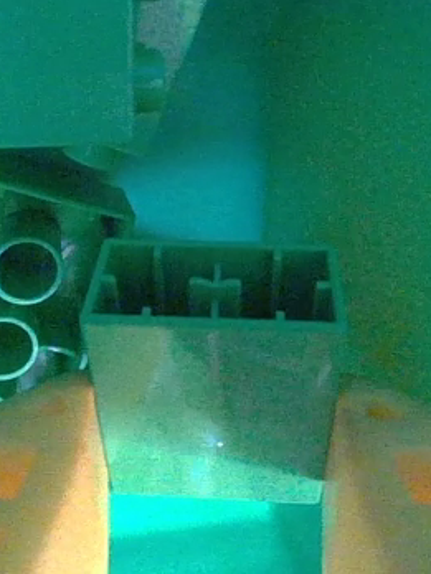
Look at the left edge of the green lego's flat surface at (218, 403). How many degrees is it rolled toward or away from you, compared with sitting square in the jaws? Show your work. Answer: Normal (right, down, forward): (-0.04, 0.58, -0.82)
Line between the fingertips: (1.00, 0.00, -0.01)
Result: away from me by 2 degrees
